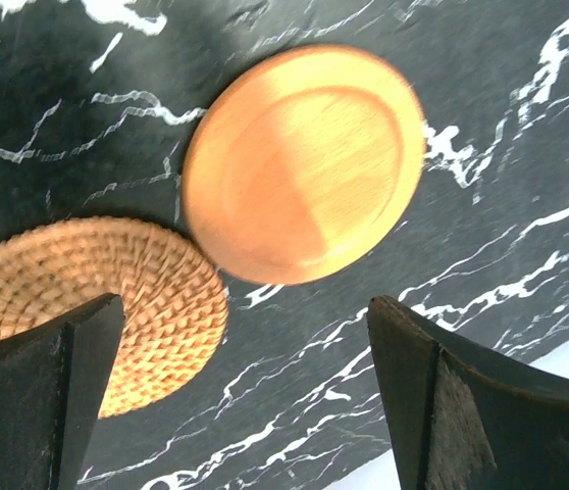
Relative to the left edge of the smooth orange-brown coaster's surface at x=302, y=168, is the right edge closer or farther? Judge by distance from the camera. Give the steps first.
Normal (right, down, forward): x=0.35, y=0.55, z=-0.76
Result: Farther.
